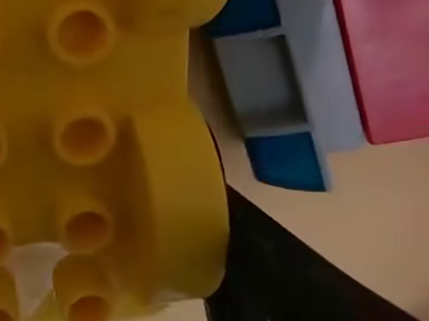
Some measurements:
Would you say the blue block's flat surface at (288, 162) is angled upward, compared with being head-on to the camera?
nope
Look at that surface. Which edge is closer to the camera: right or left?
right
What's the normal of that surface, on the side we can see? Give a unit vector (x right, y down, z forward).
x=-0.27, y=0.68, z=-0.68
